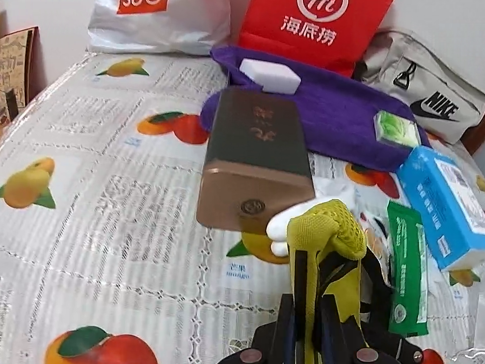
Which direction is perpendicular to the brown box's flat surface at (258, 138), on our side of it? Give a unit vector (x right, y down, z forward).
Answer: [0.20, -0.67, -0.71]
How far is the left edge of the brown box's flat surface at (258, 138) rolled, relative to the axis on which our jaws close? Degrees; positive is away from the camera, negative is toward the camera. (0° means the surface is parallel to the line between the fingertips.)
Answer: -21
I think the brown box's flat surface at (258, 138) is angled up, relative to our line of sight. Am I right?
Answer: Yes
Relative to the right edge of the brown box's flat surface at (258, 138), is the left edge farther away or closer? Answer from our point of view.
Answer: Closer
